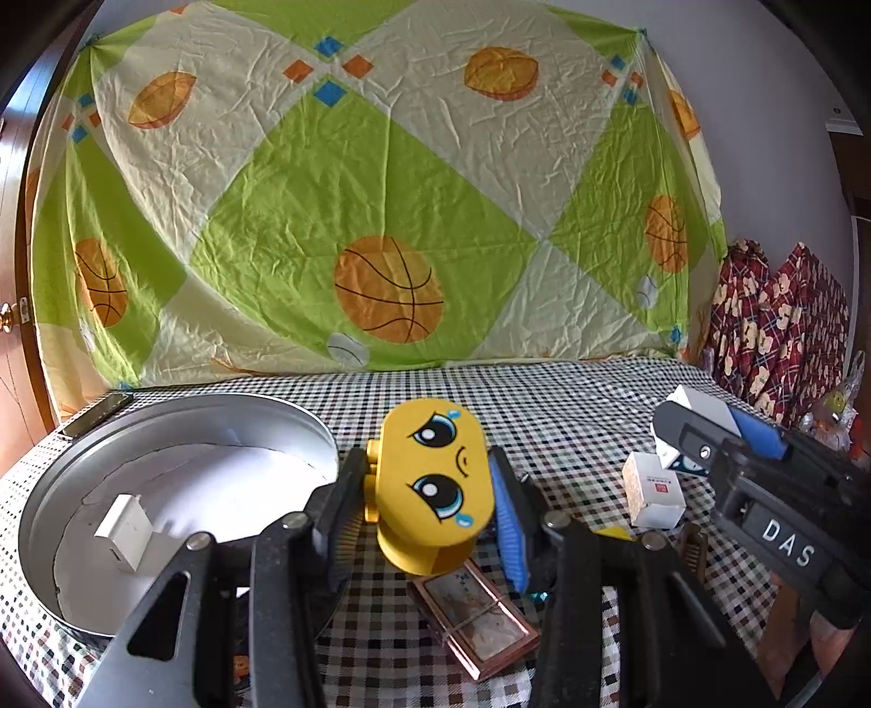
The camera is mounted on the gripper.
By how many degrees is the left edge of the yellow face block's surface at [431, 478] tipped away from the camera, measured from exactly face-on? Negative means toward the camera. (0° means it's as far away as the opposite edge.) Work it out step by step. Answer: Normal (right, down, forward): [0.06, -0.77, -0.63]
Result: -4
